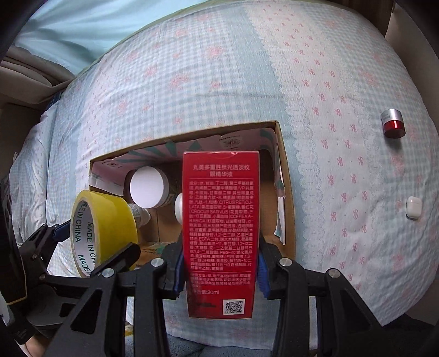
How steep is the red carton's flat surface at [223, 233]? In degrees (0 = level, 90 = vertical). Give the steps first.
Normal (right, down, forward): x=-0.05, y=-0.13, z=-0.99
Up: x=-0.25, y=-0.07, z=-0.97
Result: 12 deg

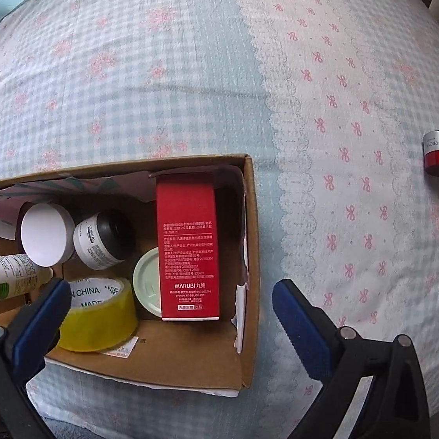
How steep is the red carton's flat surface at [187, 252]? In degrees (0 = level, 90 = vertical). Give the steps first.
Normal (right, down, forward): x=0.05, y=-0.07, z=-1.00
Up: x=-0.06, y=0.03, z=-1.00
Result: 8 deg

